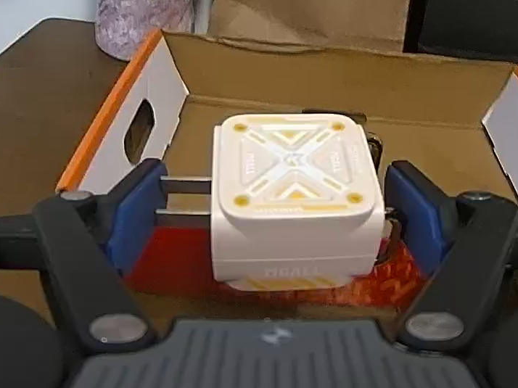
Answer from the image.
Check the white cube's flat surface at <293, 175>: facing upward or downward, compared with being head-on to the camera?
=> up
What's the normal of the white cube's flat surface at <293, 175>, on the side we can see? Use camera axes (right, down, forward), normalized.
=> x=-0.02, y=-0.67, z=-0.75
